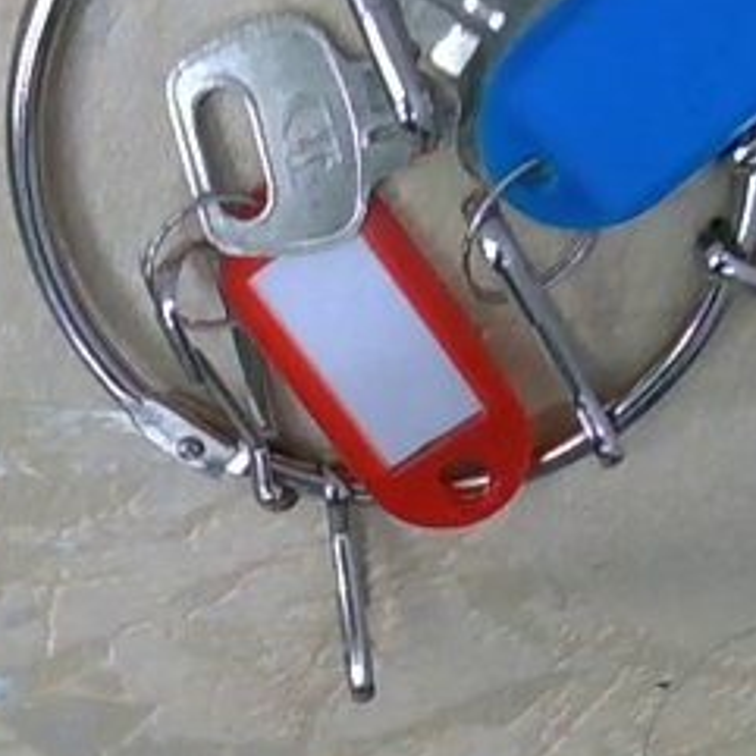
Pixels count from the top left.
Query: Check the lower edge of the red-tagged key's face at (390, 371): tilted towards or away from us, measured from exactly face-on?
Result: Away
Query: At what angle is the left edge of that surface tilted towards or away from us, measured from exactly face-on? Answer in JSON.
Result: {"direction": "away", "degrees": 5}
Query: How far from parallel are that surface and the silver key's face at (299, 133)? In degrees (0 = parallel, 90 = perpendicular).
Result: 8 deg
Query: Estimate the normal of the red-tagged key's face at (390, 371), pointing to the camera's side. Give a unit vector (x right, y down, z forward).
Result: x=-0.09, y=0.32, z=-0.94
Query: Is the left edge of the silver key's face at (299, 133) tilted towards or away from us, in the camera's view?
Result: Away
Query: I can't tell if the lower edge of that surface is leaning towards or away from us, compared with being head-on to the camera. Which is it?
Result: Away
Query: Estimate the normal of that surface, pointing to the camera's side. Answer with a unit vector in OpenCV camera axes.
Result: x=-0.12, y=0.45, z=-0.89
